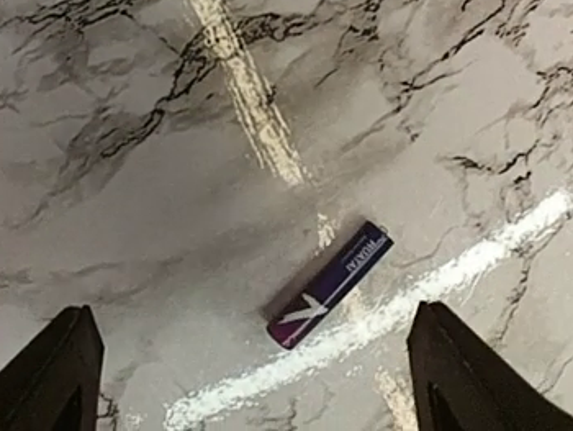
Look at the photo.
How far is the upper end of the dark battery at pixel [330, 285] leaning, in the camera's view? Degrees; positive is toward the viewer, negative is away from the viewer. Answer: 5
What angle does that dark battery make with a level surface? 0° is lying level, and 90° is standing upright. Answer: 0°
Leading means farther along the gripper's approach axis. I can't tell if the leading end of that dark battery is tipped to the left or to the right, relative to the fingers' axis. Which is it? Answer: right
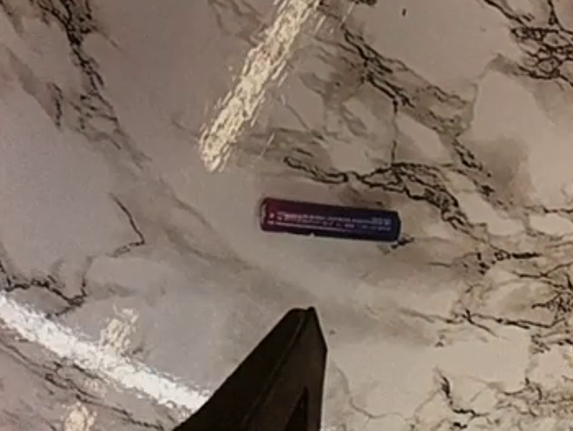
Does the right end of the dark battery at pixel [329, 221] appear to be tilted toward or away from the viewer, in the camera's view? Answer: away
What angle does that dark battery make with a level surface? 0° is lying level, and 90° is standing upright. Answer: 3°
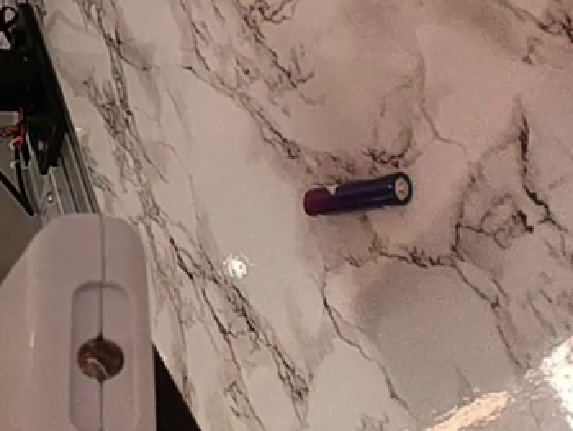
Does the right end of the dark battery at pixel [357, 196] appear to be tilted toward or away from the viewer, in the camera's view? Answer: toward
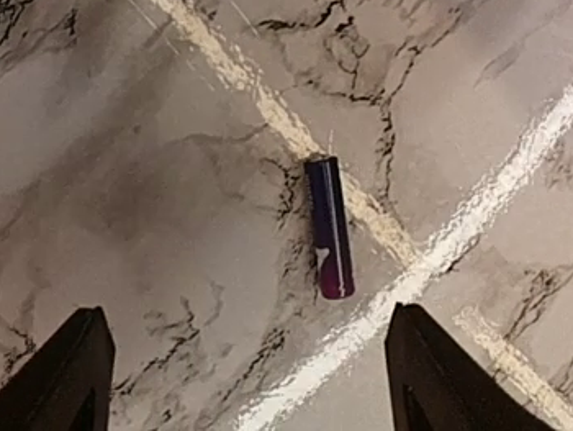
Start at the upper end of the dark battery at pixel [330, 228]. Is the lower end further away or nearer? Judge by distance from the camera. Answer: further away
